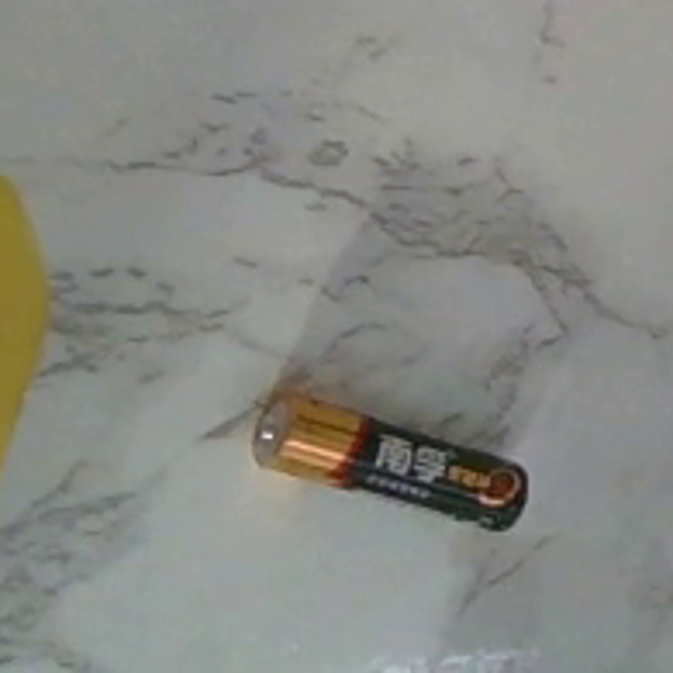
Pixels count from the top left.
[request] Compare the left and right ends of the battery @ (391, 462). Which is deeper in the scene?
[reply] The right end
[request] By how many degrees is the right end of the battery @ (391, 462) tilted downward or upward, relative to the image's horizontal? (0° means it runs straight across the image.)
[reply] 16 degrees downward
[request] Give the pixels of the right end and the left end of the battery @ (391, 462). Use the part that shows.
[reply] (525, 501) and (256, 422)
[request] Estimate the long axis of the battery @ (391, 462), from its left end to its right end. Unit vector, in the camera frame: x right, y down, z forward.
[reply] (0.86, 0.31, 0.40)
